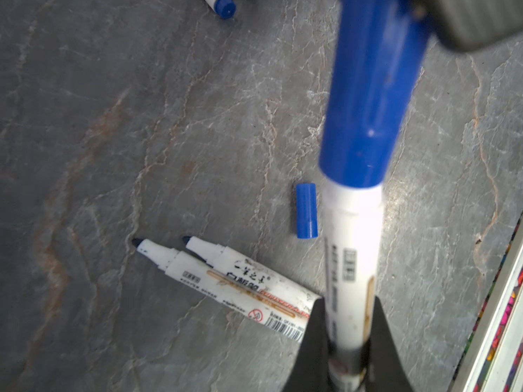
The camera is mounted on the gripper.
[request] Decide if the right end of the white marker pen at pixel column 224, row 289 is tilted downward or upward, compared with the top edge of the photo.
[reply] Downward.
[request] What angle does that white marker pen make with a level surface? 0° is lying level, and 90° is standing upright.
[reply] 1°.
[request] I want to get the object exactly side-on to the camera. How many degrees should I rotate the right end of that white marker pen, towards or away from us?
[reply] 0°.
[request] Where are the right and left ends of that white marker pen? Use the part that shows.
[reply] column 304, row 332 and column 132, row 240
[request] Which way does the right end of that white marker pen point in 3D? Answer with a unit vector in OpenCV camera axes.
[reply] [0.85, 0.53, -0.06]
